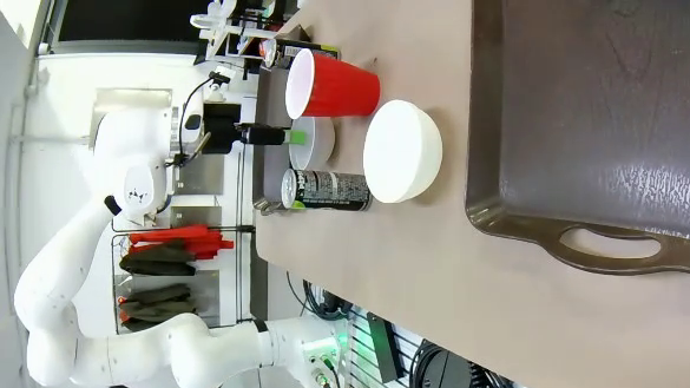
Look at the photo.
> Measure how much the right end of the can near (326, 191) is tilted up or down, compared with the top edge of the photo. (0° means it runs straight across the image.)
Down by 1 degree.
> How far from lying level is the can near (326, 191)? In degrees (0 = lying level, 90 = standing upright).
89 degrees.
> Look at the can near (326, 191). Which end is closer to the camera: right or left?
Left.
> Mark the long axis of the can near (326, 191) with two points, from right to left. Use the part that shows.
(371, 192) and (281, 190)
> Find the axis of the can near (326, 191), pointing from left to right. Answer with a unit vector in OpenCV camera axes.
(0.89, 0.02, 0.45)
